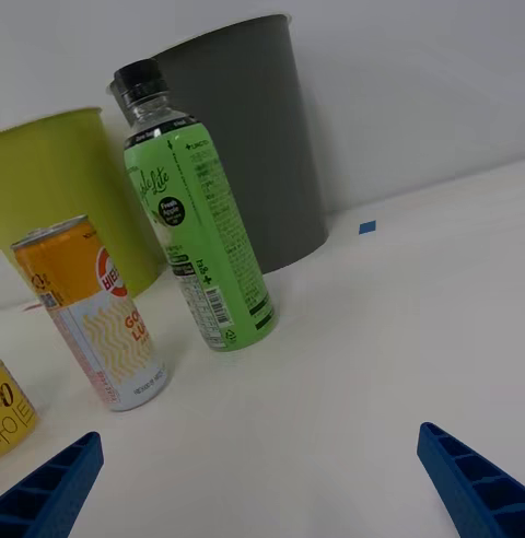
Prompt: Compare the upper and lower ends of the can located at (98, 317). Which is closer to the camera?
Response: Upper

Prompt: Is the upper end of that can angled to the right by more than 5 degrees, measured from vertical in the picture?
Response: No

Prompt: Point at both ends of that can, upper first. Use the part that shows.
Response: (51, 224) and (142, 403)

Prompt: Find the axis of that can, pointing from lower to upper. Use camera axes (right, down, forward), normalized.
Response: [-0.30, -0.91, -0.29]

